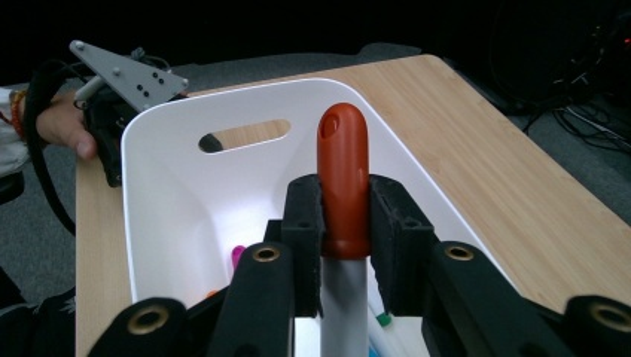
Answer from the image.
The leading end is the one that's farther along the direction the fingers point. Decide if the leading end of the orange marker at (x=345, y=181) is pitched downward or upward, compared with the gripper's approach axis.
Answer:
up
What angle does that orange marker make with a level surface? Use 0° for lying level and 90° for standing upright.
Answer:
26 degrees
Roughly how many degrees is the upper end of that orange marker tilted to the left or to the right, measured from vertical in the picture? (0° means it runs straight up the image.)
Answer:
1 degree left
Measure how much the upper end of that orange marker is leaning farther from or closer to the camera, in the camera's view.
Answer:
13 degrees farther
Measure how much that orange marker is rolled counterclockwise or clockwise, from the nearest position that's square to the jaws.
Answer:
1 degree CCW
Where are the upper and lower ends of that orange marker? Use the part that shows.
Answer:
(x=343, y=103) and (x=347, y=259)
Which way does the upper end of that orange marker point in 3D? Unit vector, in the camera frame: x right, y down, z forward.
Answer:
(-0.01, -0.98, 0.22)
